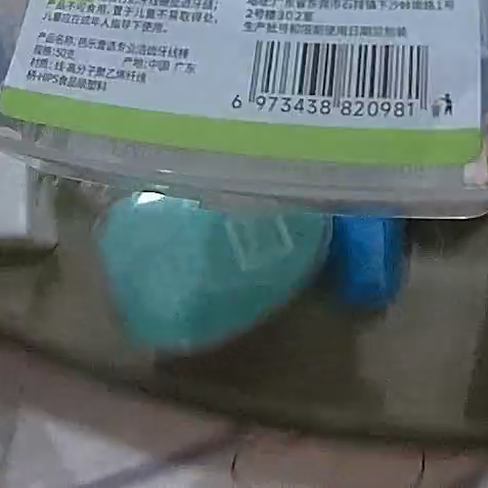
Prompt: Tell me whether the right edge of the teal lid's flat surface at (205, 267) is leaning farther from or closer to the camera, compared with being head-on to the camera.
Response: closer

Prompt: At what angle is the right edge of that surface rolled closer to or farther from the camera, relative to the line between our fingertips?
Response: closer by 7°

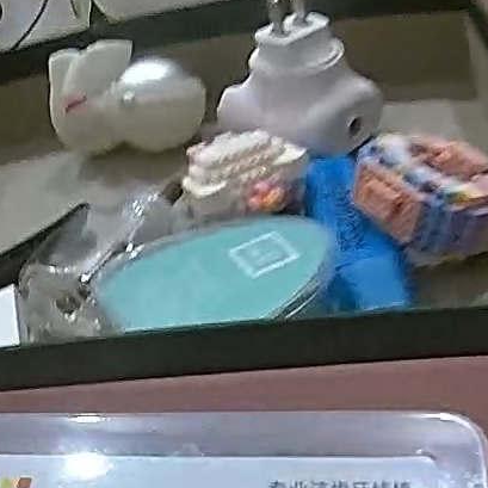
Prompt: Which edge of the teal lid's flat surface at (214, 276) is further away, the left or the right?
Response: left

